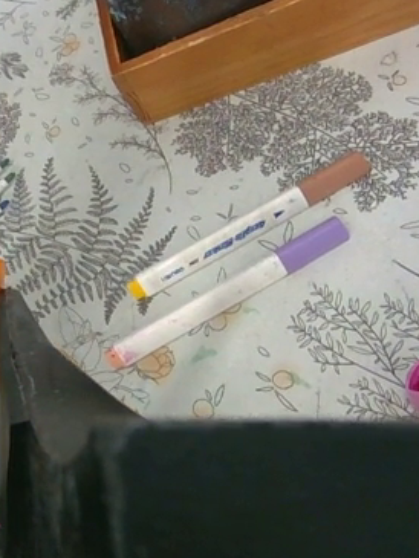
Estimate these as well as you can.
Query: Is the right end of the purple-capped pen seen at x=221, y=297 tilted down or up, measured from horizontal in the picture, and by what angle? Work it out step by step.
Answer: Ends: right x=345, y=227; left x=108, y=362
Result: up by 30 degrees
